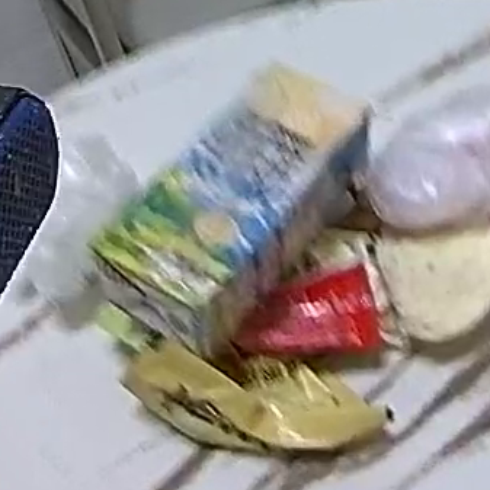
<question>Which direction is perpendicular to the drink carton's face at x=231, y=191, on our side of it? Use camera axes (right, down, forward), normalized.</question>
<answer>(0.00, -0.58, -0.82)</answer>
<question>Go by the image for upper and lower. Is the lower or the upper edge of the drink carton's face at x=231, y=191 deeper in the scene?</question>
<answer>Upper</answer>
